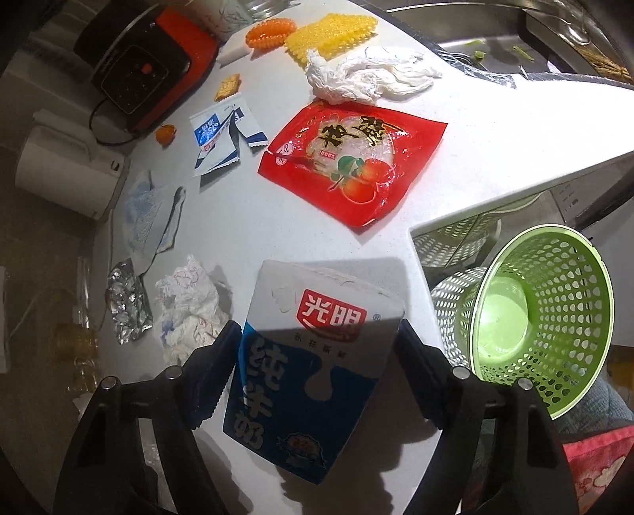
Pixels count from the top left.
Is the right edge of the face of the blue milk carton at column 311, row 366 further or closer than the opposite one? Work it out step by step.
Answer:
Normal (right, down, forward): x=-0.33, y=-0.09, z=-0.94
Result: Closer
